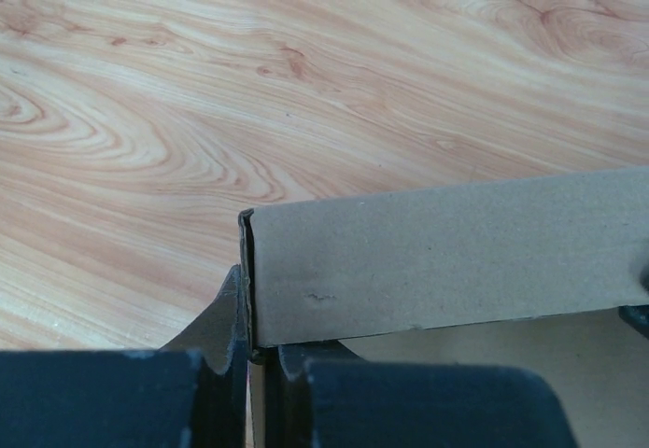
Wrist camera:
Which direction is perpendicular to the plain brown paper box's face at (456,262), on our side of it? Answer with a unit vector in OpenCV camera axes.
[0.13, -0.19, -0.97]
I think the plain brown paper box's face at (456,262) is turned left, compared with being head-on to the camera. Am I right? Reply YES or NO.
NO
